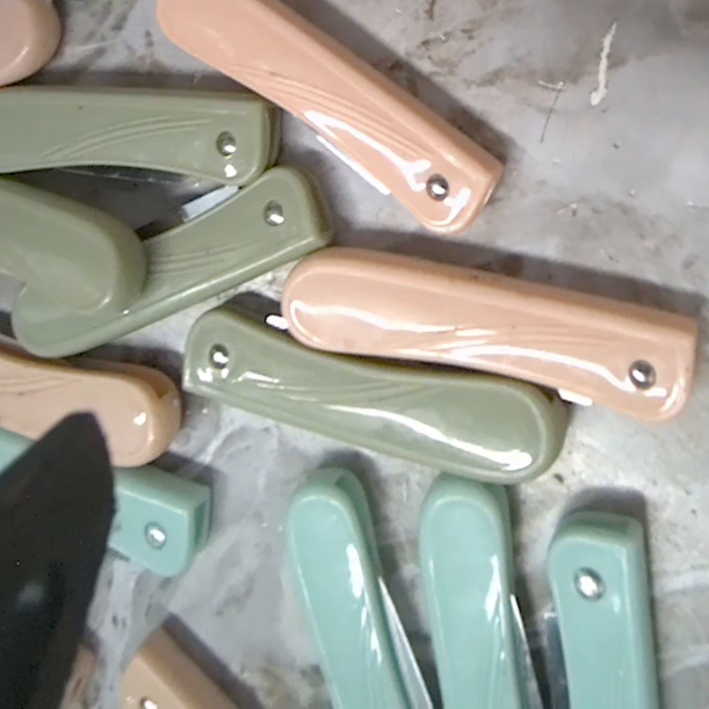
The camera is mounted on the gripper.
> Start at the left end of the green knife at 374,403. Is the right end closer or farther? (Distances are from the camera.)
Closer.
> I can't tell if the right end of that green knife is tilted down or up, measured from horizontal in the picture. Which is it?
Down.
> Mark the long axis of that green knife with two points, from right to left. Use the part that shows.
562,451 and 182,354
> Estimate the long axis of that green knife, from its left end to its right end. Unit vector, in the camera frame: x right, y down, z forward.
x=0.89, y=0.21, z=-0.41
